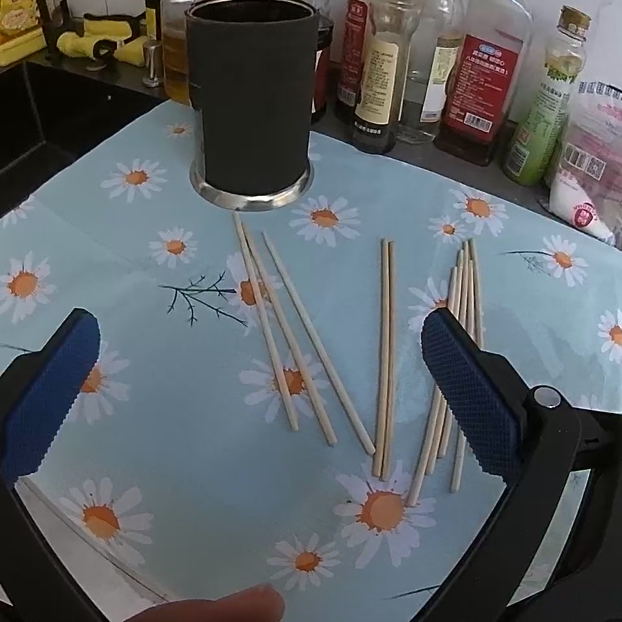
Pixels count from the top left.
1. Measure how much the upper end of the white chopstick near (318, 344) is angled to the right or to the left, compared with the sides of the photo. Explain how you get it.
Ends: upper (263, 232); lower (372, 454)
Result: Left by 26°.
